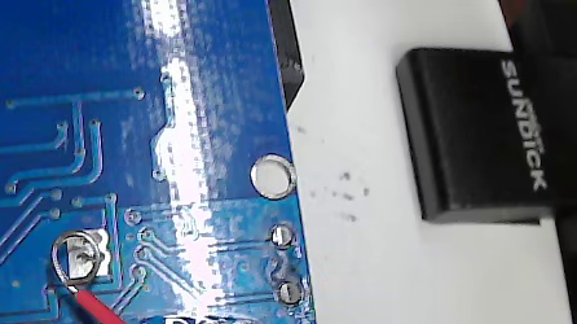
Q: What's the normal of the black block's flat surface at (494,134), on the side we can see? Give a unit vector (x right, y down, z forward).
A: [0.22, -0.37, -0.90]
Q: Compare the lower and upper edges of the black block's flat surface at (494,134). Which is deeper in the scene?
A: upper
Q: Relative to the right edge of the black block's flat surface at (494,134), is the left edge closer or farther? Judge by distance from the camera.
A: closer
